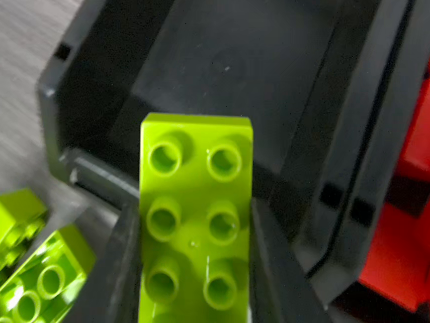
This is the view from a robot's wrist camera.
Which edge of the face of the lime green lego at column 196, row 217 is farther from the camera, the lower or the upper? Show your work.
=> Normal (right, down, forward): [0.03, 0.26, -0.97]
Result: lower
